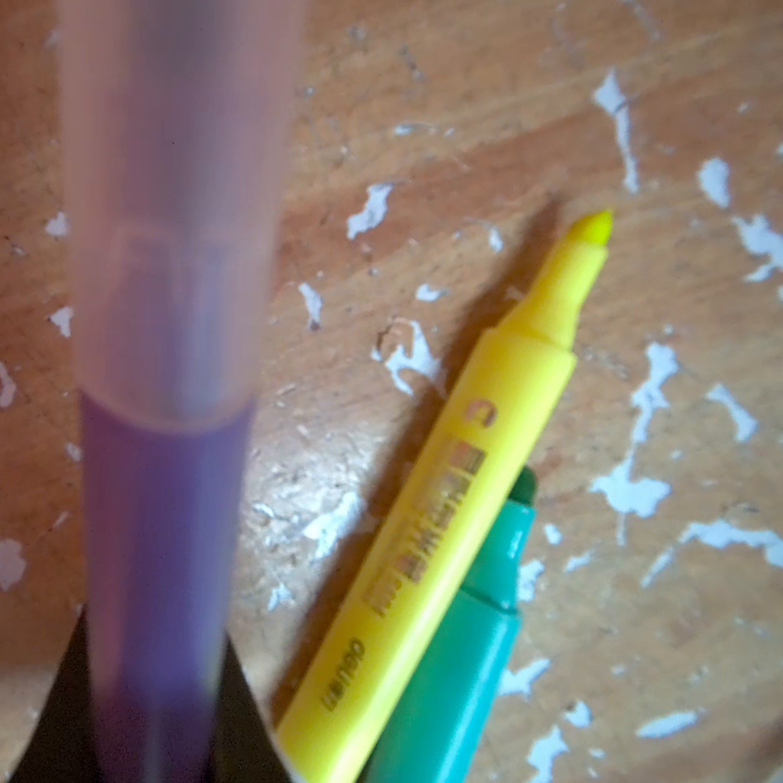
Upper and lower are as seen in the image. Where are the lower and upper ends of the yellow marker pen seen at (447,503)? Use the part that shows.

(301,779) and (601,210)

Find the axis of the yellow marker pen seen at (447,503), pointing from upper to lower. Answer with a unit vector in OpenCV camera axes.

[-0.44, 0.90, -0.07]

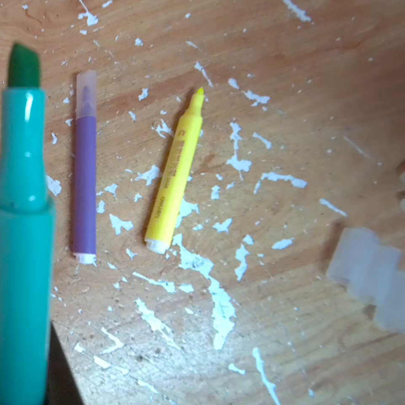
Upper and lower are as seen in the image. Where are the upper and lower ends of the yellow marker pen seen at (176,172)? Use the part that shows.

(199,88) and (155,252)

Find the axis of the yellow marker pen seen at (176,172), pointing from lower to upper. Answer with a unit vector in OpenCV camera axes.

[0.22, -0.92, 0.33]

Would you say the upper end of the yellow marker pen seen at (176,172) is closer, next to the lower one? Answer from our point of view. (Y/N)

N

